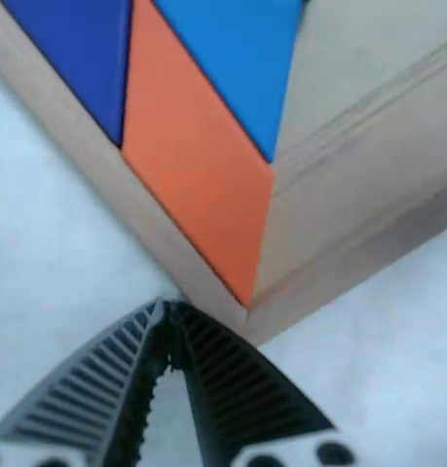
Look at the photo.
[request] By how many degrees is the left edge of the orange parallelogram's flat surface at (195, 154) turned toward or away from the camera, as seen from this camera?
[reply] 0°
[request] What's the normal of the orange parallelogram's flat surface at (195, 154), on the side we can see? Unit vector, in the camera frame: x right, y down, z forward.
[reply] (0.06, 0.28, -0.96)
